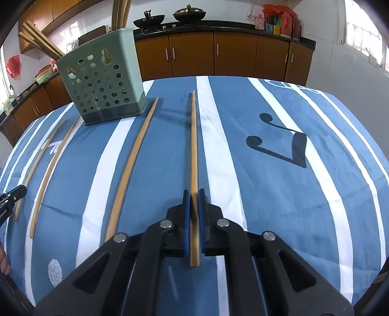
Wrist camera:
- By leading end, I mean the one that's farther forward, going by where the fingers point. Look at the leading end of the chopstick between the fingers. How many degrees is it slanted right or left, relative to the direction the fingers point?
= 0 degrees.
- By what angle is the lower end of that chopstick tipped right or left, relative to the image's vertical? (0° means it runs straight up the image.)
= 1 degree right.
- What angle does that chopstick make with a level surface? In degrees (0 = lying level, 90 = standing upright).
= 1 degree.
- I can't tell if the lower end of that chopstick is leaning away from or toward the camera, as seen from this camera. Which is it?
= Toward the camera.
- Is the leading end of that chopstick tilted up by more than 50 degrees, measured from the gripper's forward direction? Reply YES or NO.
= NO
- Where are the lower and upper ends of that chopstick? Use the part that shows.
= 195,267 and 193,90
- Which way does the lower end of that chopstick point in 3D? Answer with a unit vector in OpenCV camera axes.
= [0.01, 0.76, -0.66]
